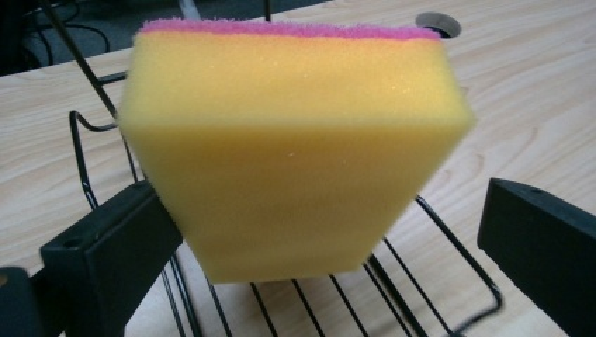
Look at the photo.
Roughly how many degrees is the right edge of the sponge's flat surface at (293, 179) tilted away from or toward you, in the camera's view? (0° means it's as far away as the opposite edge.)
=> away by 6°
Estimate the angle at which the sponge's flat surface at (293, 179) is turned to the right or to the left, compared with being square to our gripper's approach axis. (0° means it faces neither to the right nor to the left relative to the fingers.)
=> right by 5°
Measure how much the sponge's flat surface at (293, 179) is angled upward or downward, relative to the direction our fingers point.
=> down by 38°
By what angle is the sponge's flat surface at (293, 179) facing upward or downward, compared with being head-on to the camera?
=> down by 57°
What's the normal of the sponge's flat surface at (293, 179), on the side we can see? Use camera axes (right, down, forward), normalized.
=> (0.07, 0.82, -0.57)
